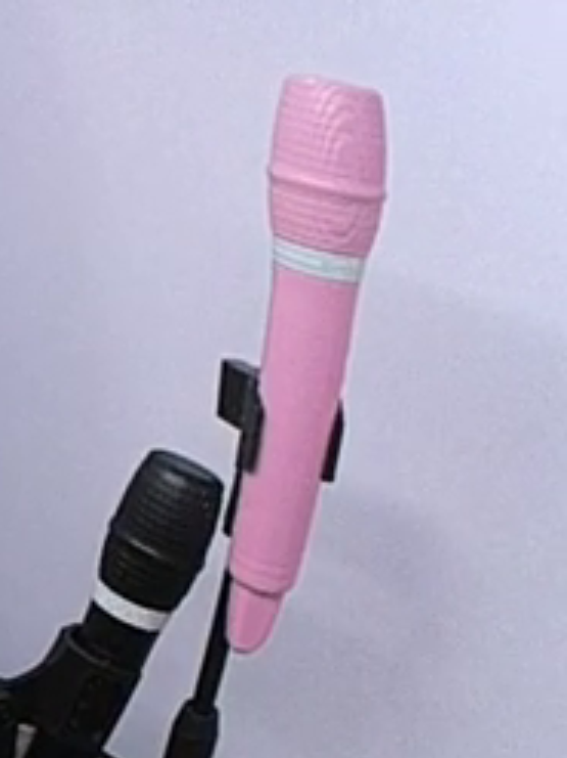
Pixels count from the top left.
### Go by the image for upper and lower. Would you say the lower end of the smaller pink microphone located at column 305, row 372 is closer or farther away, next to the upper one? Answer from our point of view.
farther away

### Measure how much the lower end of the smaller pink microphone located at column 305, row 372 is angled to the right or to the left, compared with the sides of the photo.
to the left by 9°

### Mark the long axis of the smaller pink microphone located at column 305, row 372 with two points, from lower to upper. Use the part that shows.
column 246, row 653 and column 334, row 82

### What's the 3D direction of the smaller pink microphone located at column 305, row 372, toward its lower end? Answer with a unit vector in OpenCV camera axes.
x=-0.18, y=0.93, z=0.33

